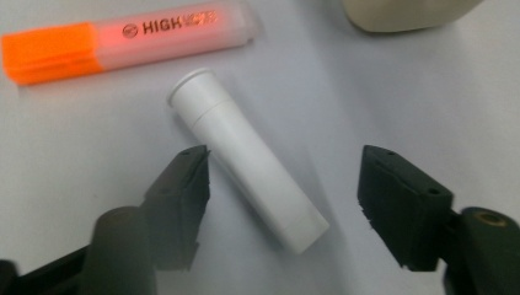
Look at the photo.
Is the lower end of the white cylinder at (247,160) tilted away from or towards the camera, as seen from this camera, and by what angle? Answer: 4° towards the camera
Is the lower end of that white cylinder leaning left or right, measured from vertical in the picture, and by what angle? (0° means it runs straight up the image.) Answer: 38° right
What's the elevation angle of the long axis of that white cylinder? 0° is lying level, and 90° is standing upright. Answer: 3°
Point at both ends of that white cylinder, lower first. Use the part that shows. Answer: (312,243) and (182,78)
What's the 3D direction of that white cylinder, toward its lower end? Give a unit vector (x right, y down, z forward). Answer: x=0.62, y=0.78, z=-0.08
